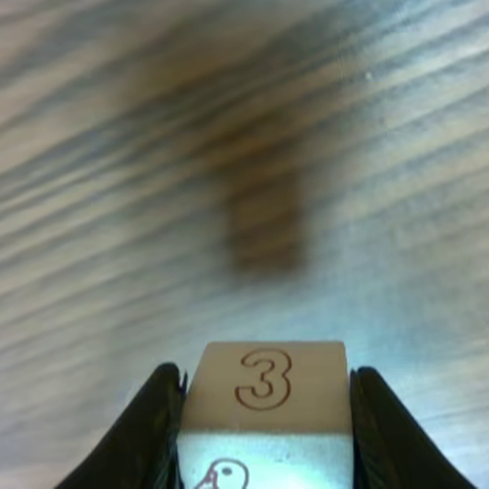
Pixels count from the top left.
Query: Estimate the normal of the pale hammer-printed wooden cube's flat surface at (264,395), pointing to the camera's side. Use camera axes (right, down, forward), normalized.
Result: (0.02, -0.93, -0.36)
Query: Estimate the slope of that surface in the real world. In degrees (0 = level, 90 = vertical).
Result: 87 deg.
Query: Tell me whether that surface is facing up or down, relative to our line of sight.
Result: Up.
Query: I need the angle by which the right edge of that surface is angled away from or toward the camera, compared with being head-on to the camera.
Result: Away by 3 deg.
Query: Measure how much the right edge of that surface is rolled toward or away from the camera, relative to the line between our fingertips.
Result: Away by 2 deg.
